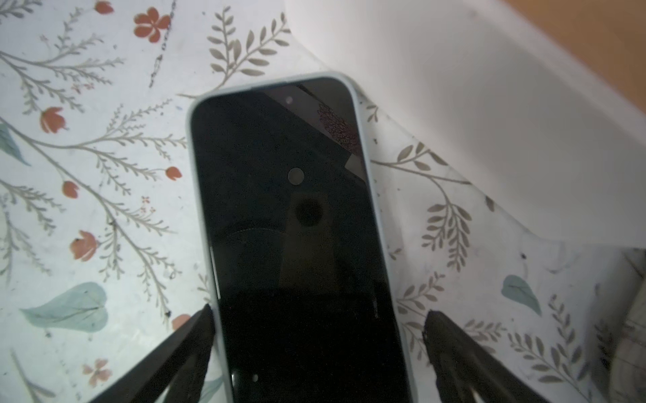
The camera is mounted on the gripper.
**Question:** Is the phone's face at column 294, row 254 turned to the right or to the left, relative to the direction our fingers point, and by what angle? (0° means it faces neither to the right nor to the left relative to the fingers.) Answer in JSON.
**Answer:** {"direction": "right", "degrees": 4}

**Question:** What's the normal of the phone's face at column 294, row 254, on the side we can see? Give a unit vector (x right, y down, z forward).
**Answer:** x=0.07, y=-0.07, z=-1.00

